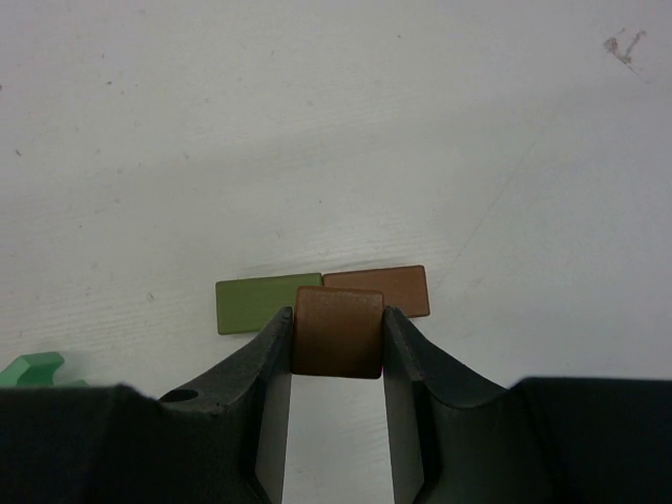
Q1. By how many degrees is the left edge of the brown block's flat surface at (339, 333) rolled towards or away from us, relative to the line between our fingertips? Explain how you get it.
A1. Normal (right, down, forward): x=0.02, y=-0.16, z=-0.99
Line between the fingertips: x=1.00, y=0.00, z=-0.02
Result: towards by 2°

